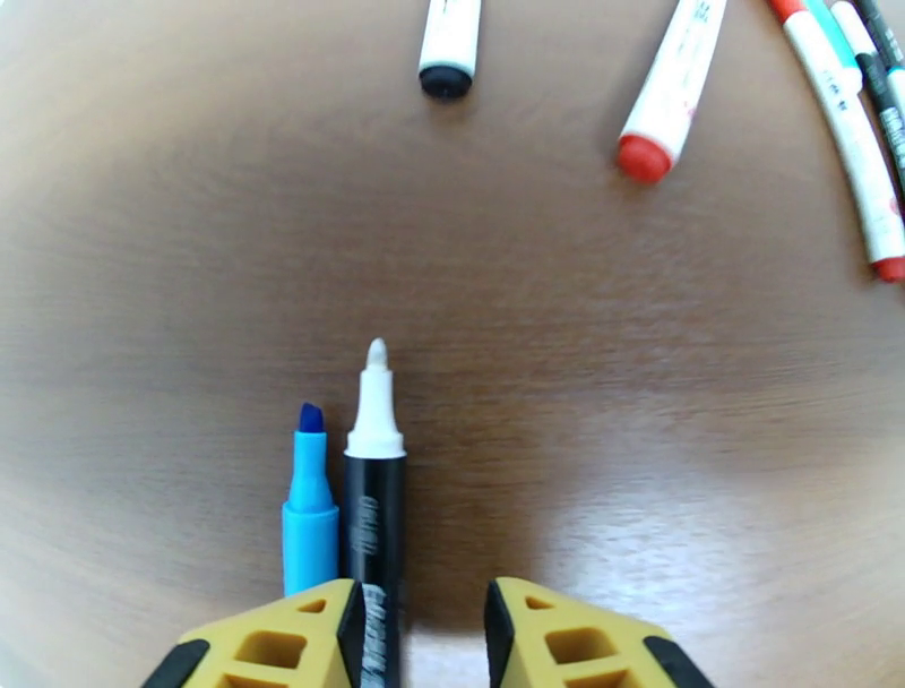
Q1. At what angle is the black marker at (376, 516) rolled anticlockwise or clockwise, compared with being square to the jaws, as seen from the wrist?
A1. 2° anticlockwise.

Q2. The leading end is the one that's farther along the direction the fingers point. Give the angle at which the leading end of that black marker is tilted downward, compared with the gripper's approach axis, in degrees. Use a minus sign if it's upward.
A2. -58

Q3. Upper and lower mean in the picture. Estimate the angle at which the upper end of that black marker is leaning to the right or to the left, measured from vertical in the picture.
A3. 3° left.

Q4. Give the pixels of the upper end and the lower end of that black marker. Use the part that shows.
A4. (372, 338) and (387, 687)

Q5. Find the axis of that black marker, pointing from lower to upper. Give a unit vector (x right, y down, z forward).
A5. x=-0.03, y=-0.99, z=0.12

